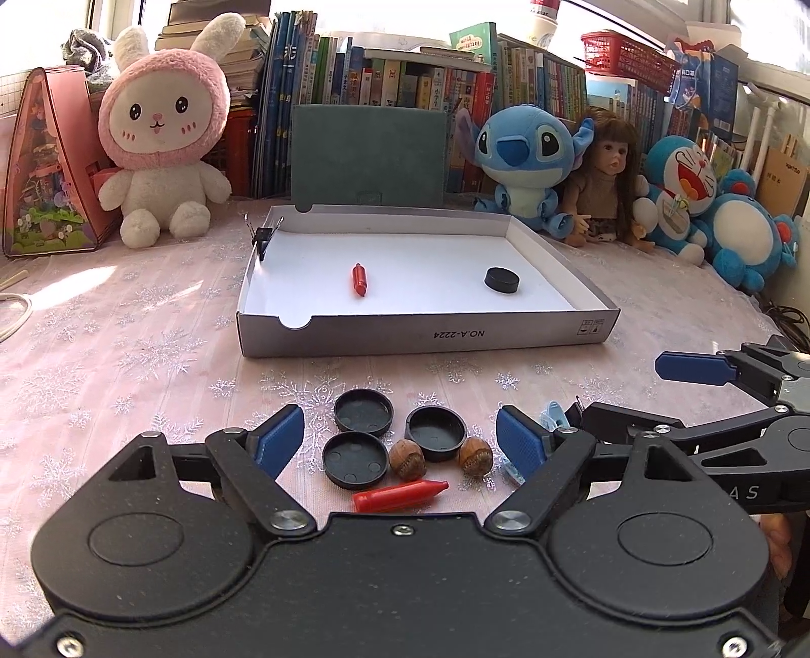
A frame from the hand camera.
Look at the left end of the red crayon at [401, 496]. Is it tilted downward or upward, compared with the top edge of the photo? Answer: Down
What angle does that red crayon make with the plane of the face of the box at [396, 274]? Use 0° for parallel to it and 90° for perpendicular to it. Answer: 1 degree
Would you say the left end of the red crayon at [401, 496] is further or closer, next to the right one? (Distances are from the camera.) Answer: Closer
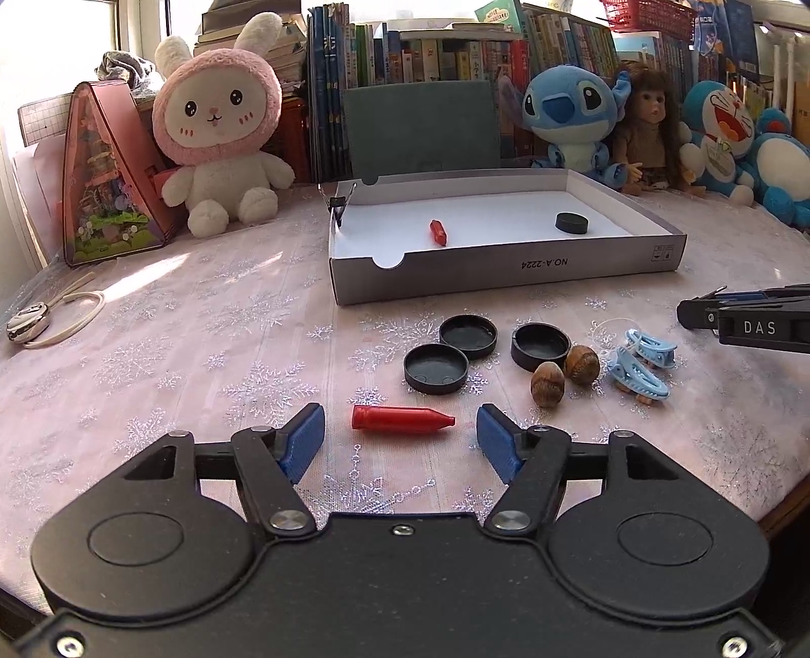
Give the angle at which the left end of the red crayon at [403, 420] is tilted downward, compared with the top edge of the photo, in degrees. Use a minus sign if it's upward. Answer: -3
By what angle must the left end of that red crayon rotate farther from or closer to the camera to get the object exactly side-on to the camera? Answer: Turn it closer to the camera by 2 degrees
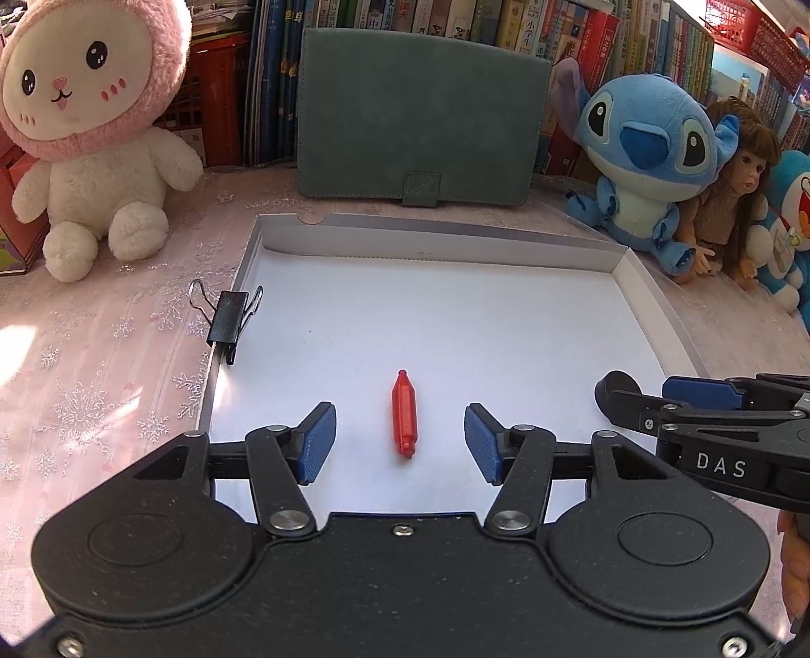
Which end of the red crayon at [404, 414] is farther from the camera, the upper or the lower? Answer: Upper
